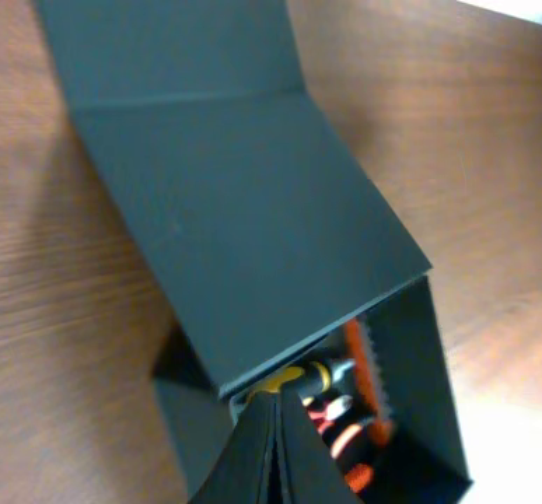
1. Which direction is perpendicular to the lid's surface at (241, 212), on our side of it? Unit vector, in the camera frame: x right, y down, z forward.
x=0.48, y=-0.50, z=-0.72
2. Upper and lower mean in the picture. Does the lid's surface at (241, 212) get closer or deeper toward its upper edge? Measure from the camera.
deeper
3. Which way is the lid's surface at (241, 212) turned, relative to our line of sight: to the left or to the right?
right
